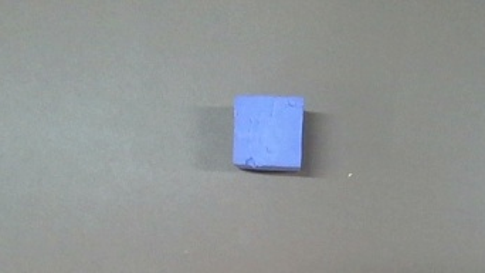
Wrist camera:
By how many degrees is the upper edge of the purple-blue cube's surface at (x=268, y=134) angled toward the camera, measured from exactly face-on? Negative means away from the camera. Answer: -6
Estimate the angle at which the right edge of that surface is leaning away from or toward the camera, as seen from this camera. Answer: Toward by 1 degree.
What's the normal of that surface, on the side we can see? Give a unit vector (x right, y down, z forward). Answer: x=-0.06, y=-0.10, z=-0.99
